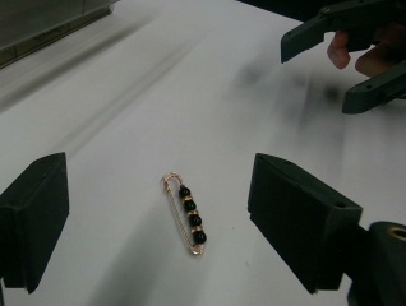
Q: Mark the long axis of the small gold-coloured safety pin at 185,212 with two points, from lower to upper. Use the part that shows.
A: 202,254 and 169,172
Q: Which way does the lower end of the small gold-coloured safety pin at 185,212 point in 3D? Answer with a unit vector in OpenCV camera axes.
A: x=0.37, y=0.74, z=-0.56
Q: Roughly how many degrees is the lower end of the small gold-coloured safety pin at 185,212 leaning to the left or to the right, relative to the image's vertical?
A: to the right by 21°
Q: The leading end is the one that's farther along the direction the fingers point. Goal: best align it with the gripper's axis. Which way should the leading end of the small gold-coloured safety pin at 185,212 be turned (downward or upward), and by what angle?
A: turn it downward by 32°
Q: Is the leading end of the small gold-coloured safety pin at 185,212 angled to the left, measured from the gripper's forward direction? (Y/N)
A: Y
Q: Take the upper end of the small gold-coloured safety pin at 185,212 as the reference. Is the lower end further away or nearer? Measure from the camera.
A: nearer
